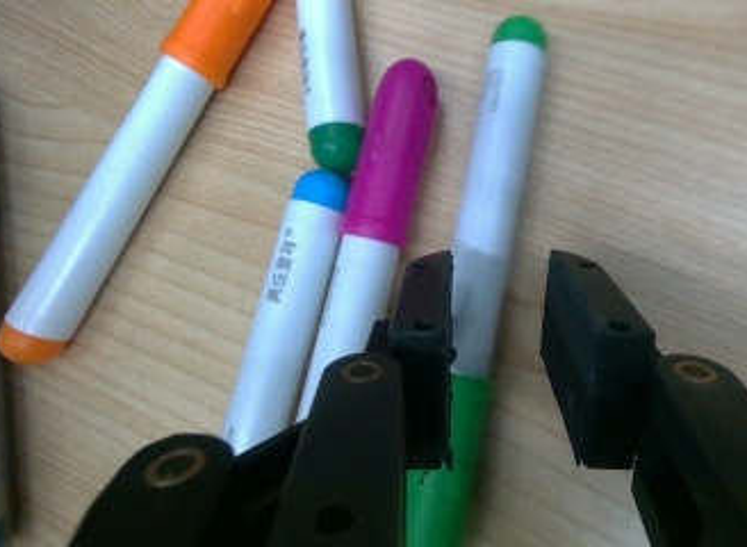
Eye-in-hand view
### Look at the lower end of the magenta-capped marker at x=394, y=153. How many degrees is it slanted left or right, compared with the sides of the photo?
Left by 13 deg

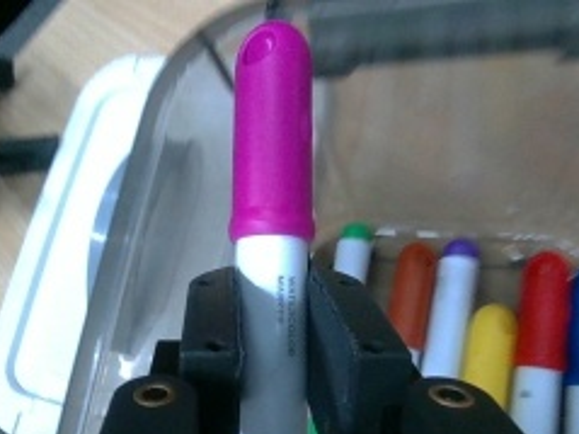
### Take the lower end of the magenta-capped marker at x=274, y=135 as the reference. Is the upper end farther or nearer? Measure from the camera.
Farther

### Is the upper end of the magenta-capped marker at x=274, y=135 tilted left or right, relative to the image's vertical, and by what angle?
Left by 1 deg

